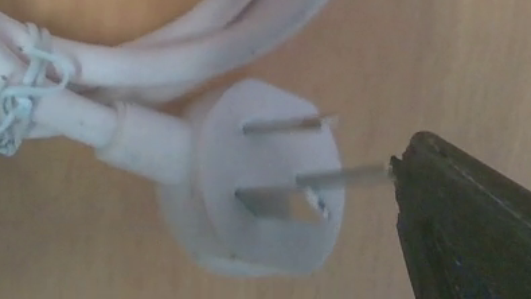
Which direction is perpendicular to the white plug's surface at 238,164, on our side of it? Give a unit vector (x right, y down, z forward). [0.66, -0.18, -0.73]
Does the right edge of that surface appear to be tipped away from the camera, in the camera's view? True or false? True
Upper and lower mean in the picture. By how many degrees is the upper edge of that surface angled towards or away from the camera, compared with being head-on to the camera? Away by 11 degrees
